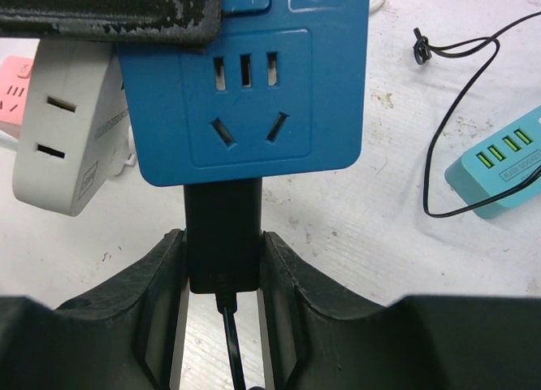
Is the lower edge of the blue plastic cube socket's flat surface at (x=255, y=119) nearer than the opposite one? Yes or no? No.
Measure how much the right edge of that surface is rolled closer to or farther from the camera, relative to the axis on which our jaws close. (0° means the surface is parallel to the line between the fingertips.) 2 deg farther from the camera.
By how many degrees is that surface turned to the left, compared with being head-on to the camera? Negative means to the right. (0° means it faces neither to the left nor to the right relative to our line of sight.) -6
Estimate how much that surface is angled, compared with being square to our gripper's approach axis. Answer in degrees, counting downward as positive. -27
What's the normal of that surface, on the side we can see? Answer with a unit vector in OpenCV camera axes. [0.14, 0.39, -0.91]
